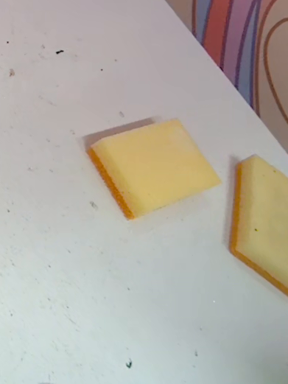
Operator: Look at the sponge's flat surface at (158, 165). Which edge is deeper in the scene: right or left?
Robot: Right.
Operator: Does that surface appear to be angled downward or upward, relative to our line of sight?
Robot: Up.
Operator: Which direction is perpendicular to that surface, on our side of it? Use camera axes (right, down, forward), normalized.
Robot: [0.70, -0.38, -0.60]
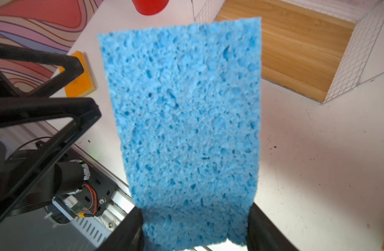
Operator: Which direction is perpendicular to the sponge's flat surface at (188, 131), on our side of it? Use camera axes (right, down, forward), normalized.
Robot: [0.03, 0.24, -0.97]
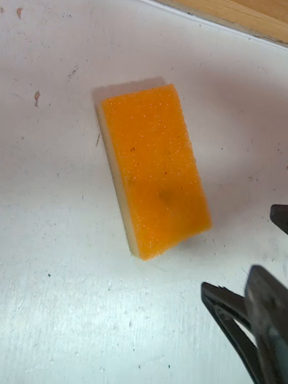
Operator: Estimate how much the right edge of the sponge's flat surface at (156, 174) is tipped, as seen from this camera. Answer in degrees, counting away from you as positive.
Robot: 32
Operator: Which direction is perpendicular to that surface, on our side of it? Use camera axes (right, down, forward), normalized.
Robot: [0.50, 0.05, -0.87]
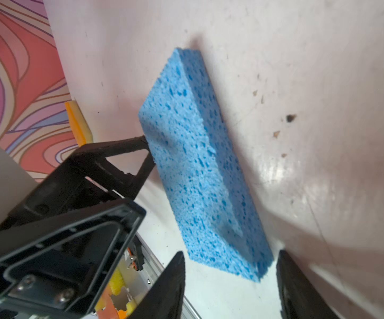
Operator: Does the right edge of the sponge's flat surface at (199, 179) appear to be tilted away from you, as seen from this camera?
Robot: No.
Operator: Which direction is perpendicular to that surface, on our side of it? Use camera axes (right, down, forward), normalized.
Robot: [-0.80, 0.28, -0.53]
